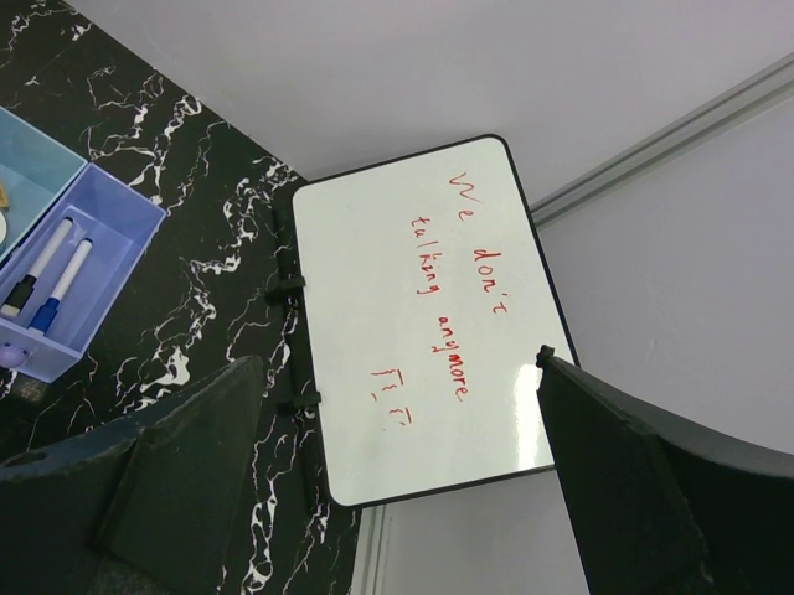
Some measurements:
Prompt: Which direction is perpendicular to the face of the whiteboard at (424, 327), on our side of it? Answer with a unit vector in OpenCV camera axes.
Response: [-0.18, -0.33, -0.93]

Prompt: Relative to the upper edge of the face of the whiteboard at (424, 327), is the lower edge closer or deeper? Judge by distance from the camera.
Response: closer

